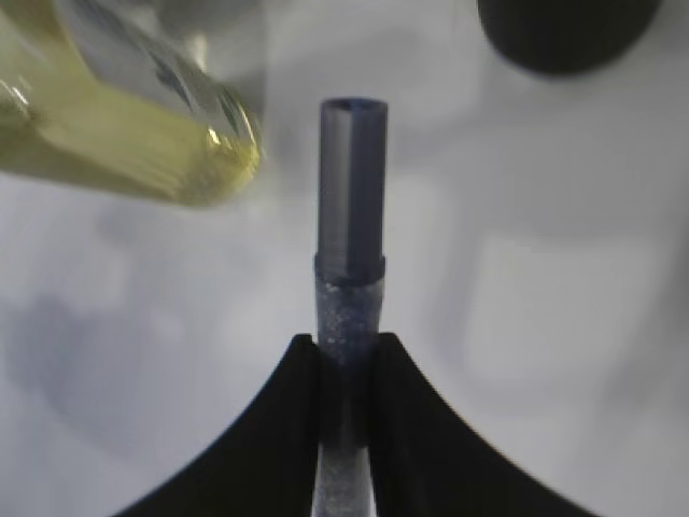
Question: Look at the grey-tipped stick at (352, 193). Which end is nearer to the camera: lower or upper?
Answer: the upper end

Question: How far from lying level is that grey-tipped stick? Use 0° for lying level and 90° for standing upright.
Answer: 21 deg

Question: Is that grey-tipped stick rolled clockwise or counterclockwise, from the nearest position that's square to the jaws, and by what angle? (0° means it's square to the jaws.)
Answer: 0 deg

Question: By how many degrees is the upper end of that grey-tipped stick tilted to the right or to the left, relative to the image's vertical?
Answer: 1 deg to the right

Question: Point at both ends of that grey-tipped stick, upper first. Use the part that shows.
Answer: (353, 98) and (351, 285)

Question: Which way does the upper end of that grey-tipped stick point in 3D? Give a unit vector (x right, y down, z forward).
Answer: [0.01, -0.92, -0.39]

